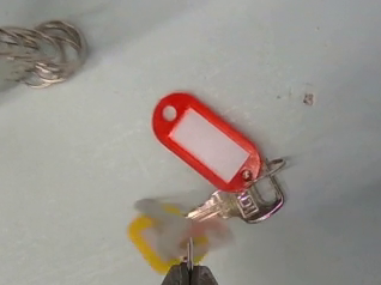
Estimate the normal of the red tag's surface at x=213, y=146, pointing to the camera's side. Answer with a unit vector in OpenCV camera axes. x=-0.29, y=0.00, z=-0.96
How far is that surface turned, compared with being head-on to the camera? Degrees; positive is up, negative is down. -1
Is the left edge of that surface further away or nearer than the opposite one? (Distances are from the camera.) further away
